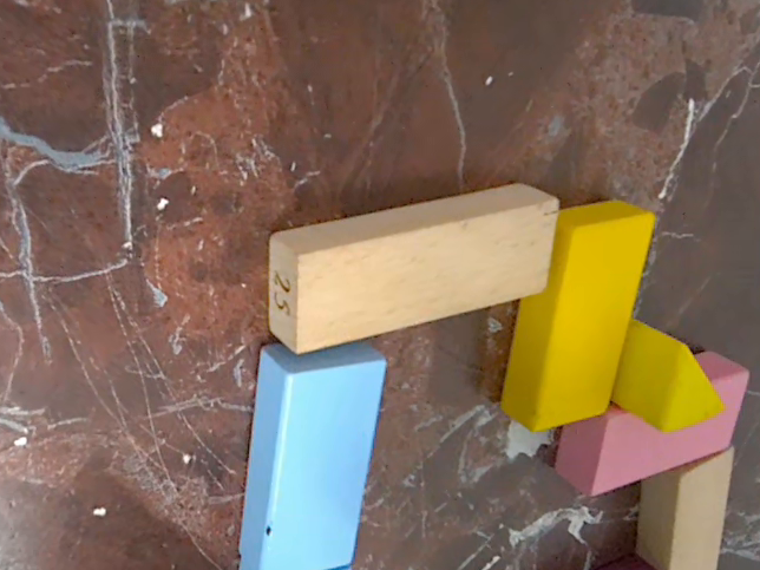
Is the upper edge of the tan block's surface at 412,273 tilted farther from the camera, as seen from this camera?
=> no
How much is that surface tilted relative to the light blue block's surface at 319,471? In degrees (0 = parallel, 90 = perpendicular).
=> 2 degrees
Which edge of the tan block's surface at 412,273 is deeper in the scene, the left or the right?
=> right
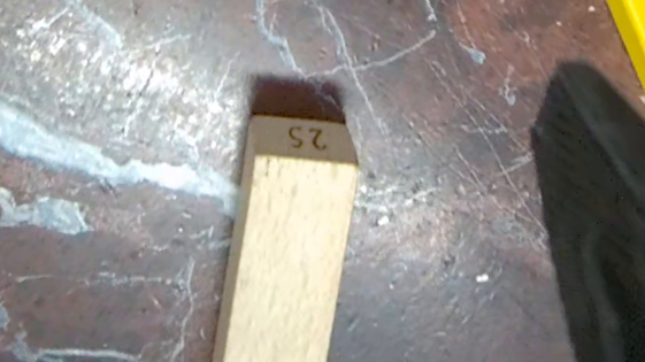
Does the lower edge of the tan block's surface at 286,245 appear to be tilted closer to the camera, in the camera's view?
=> no
